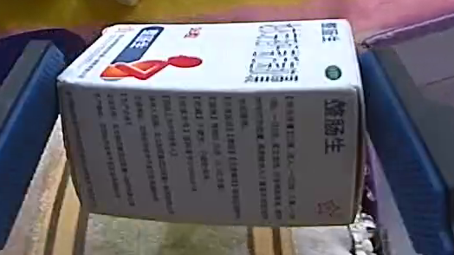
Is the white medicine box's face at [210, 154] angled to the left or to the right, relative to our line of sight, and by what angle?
left by 7°
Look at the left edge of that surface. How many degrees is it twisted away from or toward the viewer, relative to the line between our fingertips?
away by 6°
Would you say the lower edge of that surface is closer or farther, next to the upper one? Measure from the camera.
farther
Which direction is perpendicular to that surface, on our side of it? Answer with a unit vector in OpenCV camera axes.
x=-0.07, y=0.50, z=-0.86
